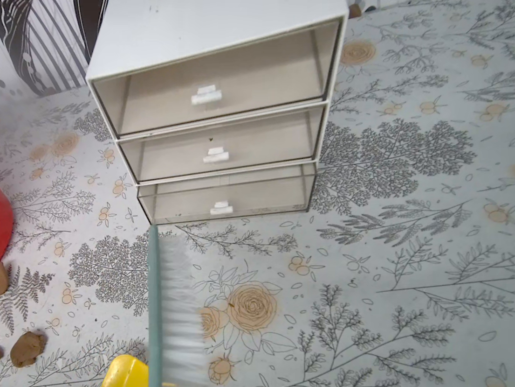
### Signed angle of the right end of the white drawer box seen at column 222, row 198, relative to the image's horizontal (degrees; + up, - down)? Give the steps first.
Ends: right column 315, row 185; left column 139, row 209
Result: 8

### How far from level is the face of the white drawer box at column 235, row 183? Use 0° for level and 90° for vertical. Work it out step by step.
Normal (right, down, forward): (0.04, 0.65, -0.76)
Up: (-0.02, -0.64, -0.77)
Result: 80°.

